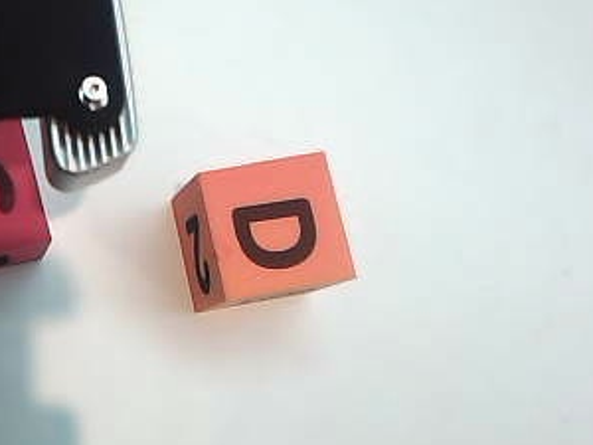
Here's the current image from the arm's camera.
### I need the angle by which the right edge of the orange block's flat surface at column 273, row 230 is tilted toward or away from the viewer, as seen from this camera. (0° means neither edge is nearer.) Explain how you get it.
Normal (right, down, forward): [0.32, -0.19, -0.93]
Result: 18° away

